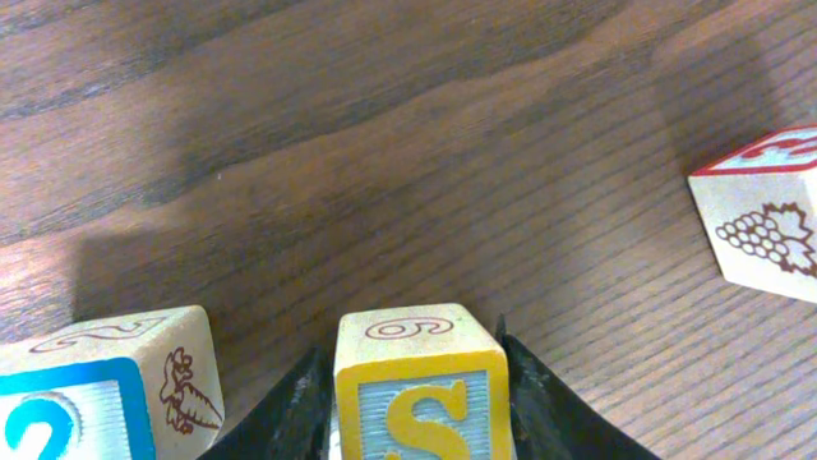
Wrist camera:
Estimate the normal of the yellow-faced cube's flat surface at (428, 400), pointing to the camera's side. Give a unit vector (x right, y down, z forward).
(0.04, 0.09, -0.99)

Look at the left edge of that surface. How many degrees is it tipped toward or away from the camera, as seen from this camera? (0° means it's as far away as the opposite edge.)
Toward the camera by 5 degrees

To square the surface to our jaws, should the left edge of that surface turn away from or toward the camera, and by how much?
Turn it away from the camera by 2 degrees

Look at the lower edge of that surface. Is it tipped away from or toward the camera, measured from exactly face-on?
Away from the camera

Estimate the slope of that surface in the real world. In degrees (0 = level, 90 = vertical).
5 degrees

